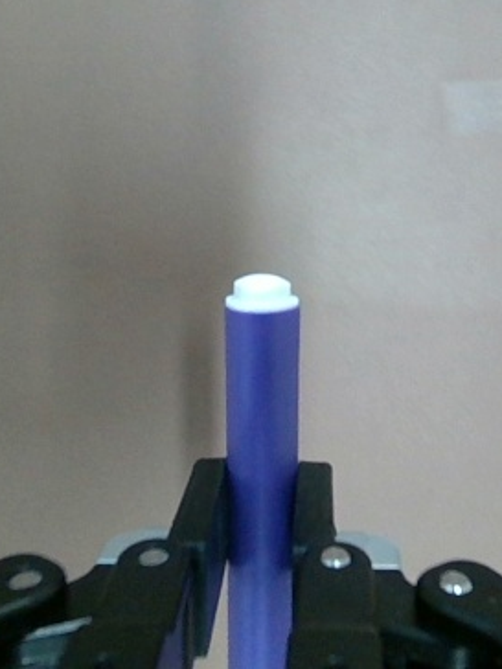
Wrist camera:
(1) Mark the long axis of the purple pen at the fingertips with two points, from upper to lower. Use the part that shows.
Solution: x=264, y=274 and x=259, y=668
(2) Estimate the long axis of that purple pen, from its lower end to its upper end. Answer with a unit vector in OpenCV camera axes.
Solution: (0.01, -0.97, -0.22)
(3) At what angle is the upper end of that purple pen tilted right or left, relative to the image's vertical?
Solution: 1° right
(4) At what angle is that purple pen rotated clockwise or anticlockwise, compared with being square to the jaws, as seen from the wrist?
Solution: 2° clockwise
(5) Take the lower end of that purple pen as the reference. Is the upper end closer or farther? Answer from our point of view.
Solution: closer
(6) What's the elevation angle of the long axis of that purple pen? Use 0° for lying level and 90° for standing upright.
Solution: 1°
